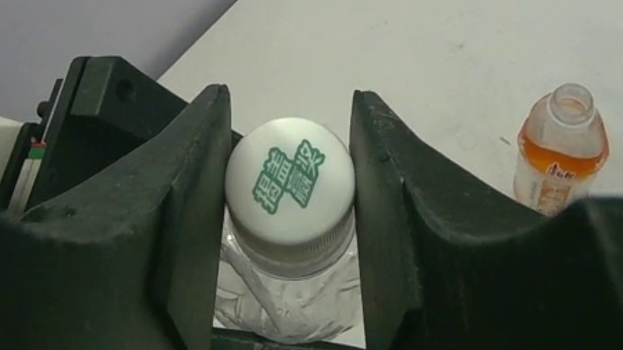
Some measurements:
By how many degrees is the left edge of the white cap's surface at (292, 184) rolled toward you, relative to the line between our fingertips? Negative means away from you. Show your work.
Normal (right, down, forward): [-0.04, -0.30, -0.95]
Line between the fingertips: [1.00, 0.00, 0.02]
Result: -3

